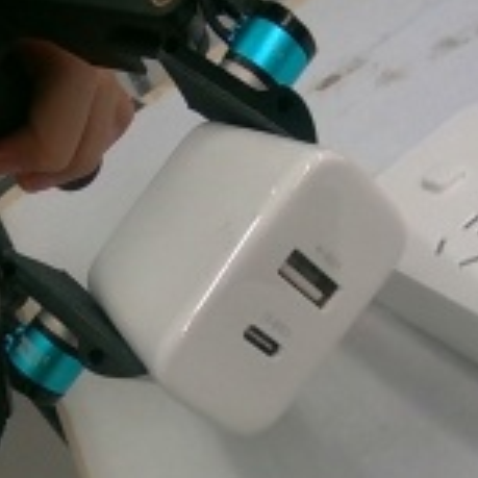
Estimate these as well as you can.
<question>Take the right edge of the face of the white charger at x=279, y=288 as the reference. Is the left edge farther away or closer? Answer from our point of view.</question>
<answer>Closer</answer>
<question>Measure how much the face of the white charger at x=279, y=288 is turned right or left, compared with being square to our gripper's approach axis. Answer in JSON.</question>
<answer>{"direction": "right", "degrees": 15}</answer>
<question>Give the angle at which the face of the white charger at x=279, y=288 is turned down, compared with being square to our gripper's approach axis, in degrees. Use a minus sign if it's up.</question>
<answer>2</answer>
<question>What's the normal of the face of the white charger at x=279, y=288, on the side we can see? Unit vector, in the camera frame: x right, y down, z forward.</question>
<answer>(0.30, 0.19, -0.93)</answer>
